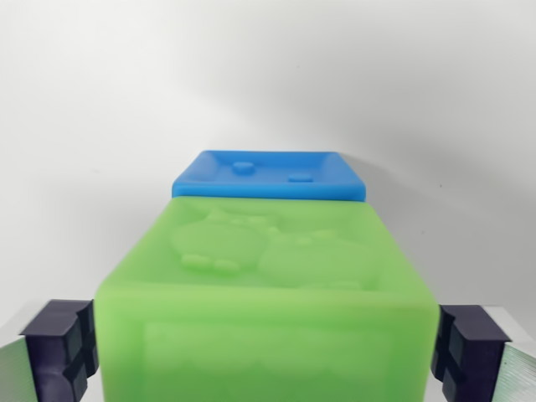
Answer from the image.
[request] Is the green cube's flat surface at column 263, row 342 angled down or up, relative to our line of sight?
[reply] down
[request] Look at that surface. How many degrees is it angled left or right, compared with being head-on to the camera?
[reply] left by 1°
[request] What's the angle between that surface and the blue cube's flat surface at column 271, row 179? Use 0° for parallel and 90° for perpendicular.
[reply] 87°
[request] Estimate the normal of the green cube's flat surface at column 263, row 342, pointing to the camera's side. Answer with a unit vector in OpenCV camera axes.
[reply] (0.00, 0.32, -0.95)
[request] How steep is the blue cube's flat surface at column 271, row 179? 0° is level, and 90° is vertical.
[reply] 89°
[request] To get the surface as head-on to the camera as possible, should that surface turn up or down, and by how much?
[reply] turn it down by 77°
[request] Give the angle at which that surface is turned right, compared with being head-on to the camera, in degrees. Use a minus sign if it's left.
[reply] 0
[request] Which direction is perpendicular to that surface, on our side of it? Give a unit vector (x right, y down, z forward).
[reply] (0.00, -0.96, -0.27)
